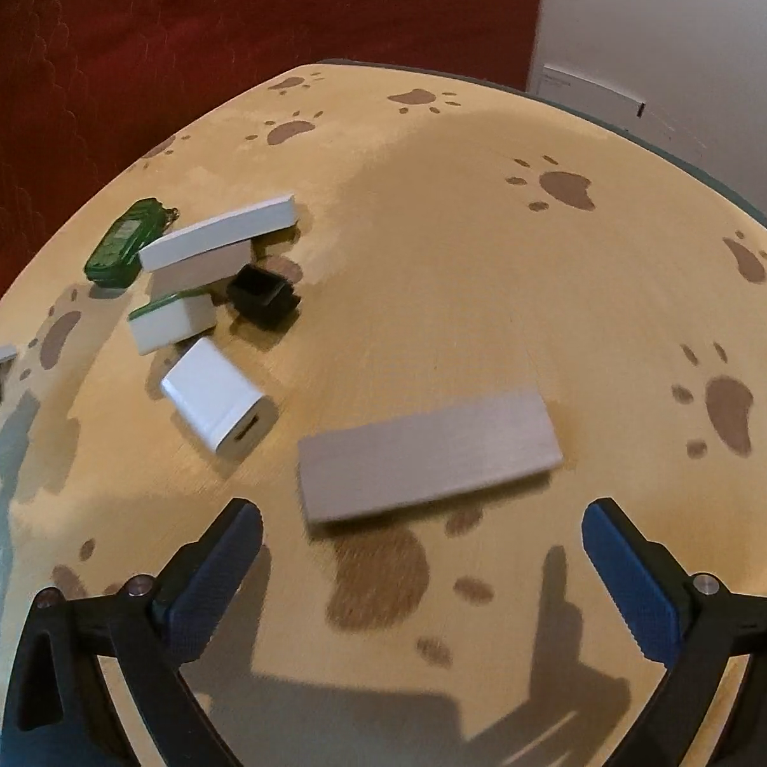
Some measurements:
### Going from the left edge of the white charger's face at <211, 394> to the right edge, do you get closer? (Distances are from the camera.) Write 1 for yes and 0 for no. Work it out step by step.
Normal (right, down, forward): (-0.10, -0.40, -0.91)
Result: 1

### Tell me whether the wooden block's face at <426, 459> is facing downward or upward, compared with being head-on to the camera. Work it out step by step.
Normal (right, down, forward): (-0.08, -0.42, -0.90)
Result: Upward

